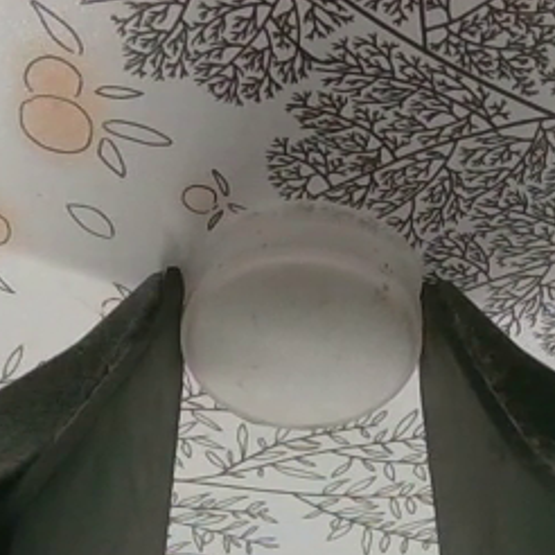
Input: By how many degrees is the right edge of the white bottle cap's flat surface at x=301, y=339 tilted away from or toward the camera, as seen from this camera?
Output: 1 degree toward the camera
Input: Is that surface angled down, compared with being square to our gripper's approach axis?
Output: no
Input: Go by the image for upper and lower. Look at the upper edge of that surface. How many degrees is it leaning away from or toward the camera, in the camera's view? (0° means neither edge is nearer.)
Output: 41 degrees toward the camera
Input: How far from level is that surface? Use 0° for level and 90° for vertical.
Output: 3 degrees
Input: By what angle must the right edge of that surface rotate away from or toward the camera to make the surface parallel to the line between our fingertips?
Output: 0 degrees
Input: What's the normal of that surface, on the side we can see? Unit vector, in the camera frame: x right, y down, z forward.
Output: (-0.04, 0.60, -0.80)
